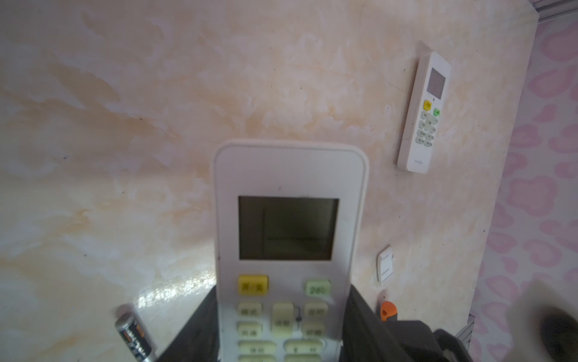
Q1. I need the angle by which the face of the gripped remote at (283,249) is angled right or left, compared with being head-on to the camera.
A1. 5 degrees right.

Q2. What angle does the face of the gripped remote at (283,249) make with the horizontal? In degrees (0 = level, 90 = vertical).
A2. 26 degrees.

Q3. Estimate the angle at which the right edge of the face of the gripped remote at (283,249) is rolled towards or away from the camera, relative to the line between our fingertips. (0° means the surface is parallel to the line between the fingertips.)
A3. 2 degrees away from the camera.

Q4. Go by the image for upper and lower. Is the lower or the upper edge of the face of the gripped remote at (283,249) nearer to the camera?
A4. The upper edge.

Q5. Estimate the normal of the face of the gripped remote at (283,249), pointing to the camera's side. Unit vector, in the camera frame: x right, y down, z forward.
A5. x=0.09, y=0.28, z=-0.96

